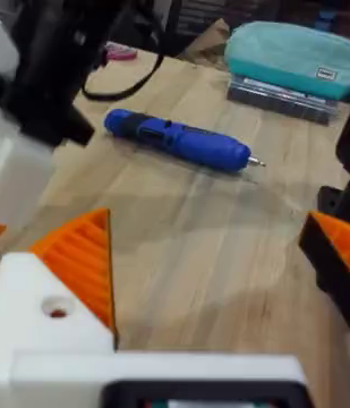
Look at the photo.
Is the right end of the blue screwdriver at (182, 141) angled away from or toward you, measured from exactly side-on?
Toward me
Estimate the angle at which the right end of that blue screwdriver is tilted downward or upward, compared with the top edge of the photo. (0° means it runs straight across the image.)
17 deg downward
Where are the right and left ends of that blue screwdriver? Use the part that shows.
(263, 166) and (105, 117)
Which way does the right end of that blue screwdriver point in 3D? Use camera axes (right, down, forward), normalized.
[0.93, 0.34, -0.16]
